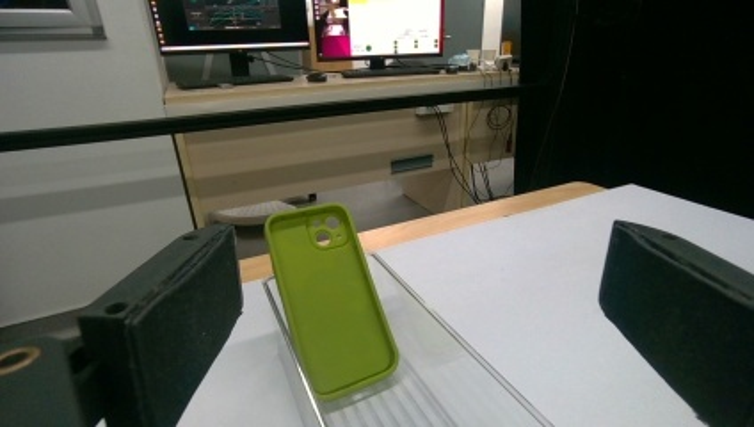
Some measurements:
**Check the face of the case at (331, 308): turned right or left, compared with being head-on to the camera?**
right

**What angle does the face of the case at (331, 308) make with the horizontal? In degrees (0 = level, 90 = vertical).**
44°

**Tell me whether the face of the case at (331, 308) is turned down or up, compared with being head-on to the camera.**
up

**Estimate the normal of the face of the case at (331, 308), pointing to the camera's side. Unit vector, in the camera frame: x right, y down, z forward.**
[0.25, -0.43, -0.86]

